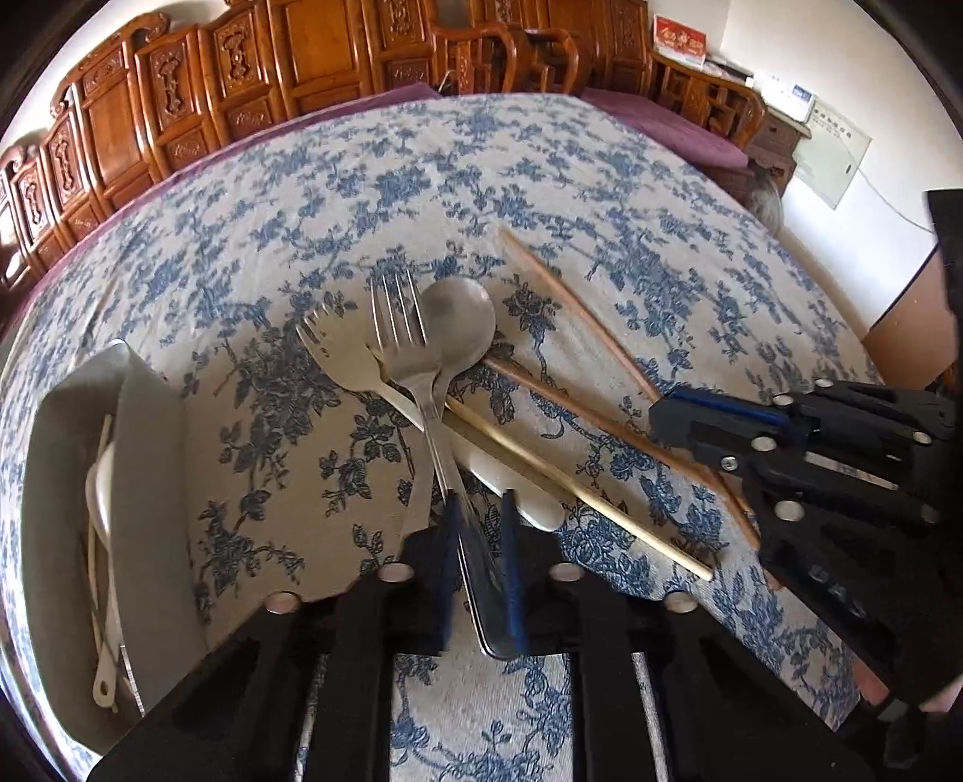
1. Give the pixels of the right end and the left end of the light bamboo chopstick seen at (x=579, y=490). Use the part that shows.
(x=711, y=578) and (x=446, y=400)
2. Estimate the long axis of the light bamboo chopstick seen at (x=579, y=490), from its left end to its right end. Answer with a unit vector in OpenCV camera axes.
[0.80, 0.53, -0.28]
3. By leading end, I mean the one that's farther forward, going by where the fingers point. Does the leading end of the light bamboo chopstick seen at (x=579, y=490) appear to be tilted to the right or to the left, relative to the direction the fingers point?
Left.
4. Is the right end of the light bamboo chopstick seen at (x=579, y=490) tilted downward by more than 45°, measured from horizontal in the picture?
No.
